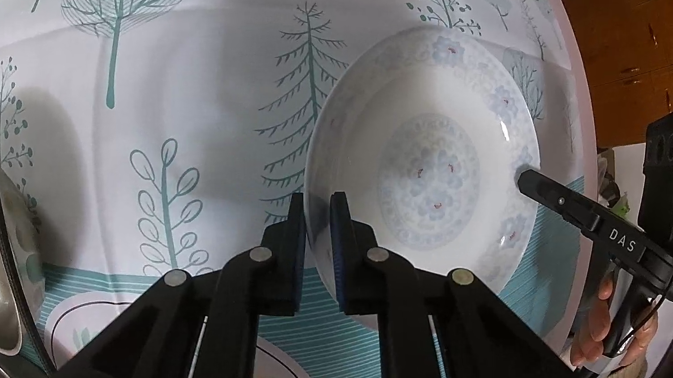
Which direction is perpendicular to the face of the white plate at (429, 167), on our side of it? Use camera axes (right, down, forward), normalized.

(0.33, 0.16, -0.93)

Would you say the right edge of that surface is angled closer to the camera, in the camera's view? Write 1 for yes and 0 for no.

0

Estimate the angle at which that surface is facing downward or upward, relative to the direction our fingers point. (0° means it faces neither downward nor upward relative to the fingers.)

18° upward

